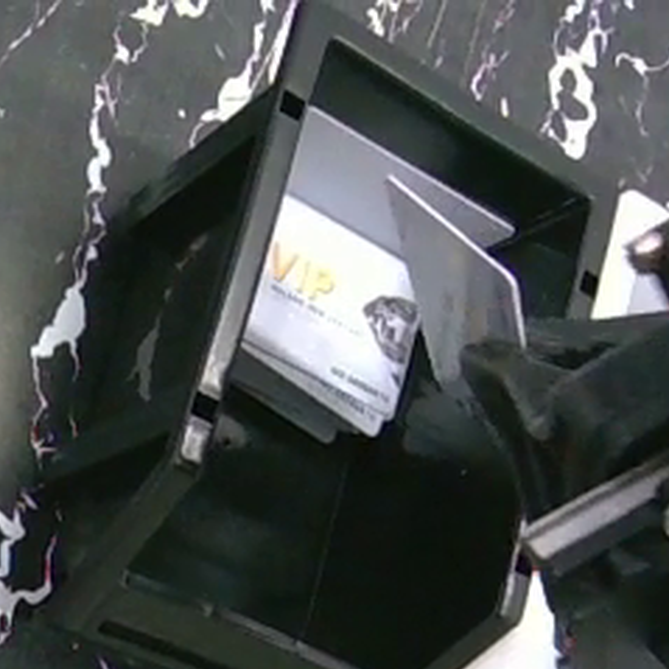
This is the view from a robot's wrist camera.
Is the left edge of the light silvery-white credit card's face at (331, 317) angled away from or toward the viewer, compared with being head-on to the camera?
Toward.
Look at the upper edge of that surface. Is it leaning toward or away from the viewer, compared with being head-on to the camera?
Away.
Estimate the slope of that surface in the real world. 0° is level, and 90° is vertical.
2°.
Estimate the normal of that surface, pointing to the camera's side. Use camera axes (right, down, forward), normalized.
(0.65, -0.25, -0.71)
